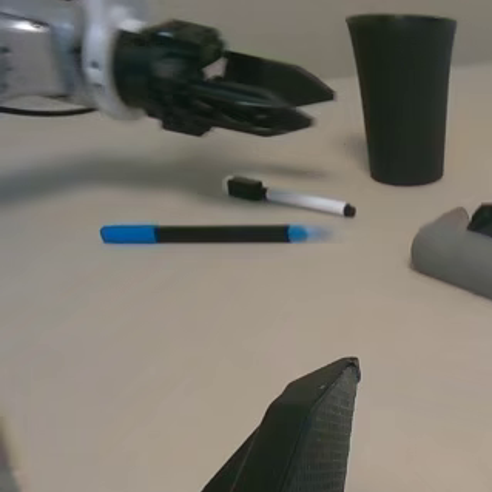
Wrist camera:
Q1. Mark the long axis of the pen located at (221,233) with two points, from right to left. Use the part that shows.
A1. (327,233) and (100,234)

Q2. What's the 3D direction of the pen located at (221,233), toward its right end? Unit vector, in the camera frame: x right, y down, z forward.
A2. [0.97, -0.03, -0.26]

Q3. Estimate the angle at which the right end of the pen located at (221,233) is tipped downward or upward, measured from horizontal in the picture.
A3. 0°

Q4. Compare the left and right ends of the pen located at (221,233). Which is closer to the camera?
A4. right

